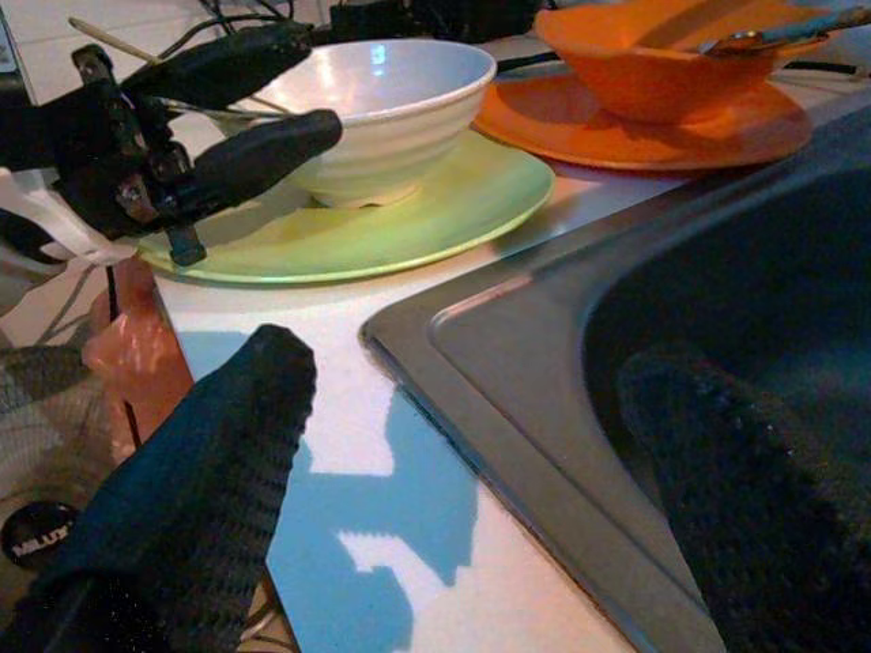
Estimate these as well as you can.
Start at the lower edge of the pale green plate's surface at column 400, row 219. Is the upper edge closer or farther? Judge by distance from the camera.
farther
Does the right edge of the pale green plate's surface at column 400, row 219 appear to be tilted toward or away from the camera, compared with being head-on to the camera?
toward
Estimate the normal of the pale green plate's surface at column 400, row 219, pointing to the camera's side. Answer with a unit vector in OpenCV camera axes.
x=-0.12, y=-0.79, z=-0.60
